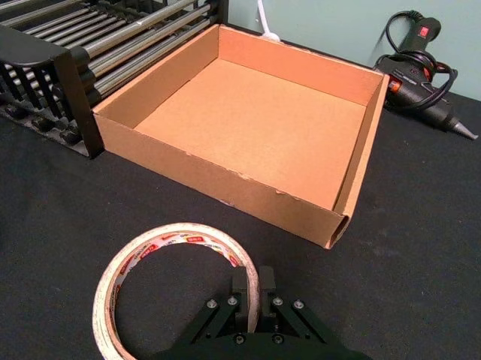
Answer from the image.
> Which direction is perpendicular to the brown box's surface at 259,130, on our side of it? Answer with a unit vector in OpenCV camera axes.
x=0.07, y=-0.66, z=-0.75
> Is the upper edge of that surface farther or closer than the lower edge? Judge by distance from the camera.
farther
